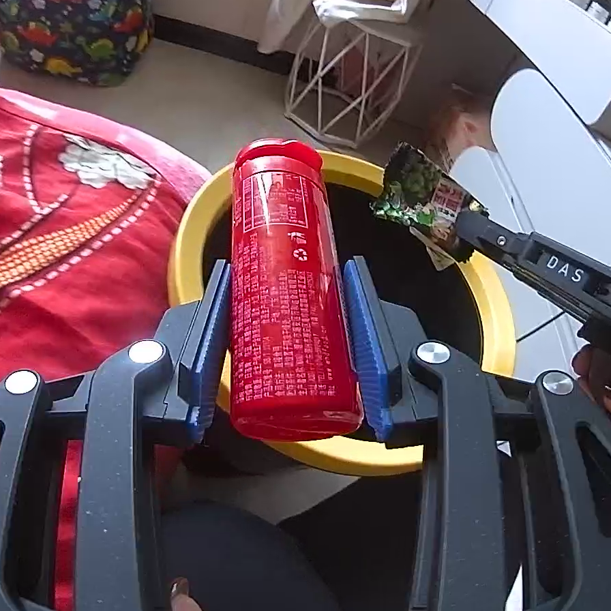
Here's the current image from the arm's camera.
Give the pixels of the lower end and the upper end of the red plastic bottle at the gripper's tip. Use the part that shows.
(297, 441) and (275, 139)
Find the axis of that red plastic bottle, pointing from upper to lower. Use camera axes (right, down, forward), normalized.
(0.09, 0.89, -0.45)
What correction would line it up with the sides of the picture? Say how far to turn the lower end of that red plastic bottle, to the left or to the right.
turn it left by 4 deg
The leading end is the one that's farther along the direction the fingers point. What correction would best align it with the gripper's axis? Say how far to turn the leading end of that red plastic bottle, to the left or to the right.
turn it right by 4 deg
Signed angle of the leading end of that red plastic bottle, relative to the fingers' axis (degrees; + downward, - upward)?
-30
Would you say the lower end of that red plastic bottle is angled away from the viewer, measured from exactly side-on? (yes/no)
no
